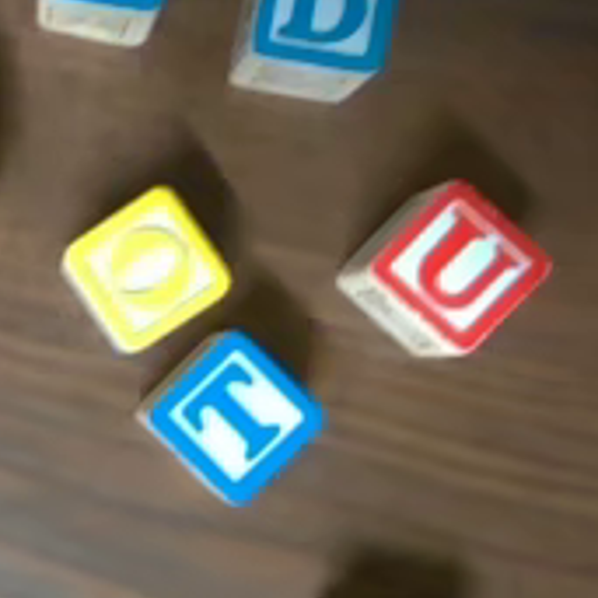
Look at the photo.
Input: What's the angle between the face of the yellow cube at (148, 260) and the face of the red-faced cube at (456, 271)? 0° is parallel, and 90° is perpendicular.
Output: 2°
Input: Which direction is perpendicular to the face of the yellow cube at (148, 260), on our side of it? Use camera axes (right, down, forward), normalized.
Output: x=0.23, y=-0.03, z=-0.97
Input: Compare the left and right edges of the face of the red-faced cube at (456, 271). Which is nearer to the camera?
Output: the left edge
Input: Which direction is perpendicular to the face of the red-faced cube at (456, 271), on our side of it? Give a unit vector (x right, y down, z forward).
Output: x=0.22, y=-0.06, z=-0.97
